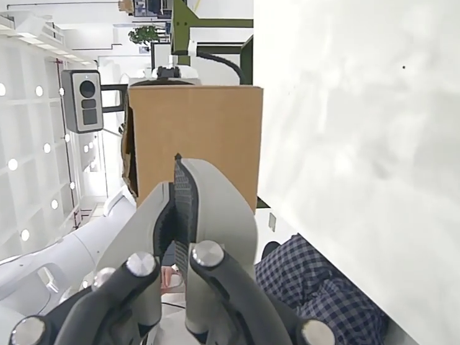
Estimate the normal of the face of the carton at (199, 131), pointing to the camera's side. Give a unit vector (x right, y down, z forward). x=0.04, y=0.27, z=-0.96
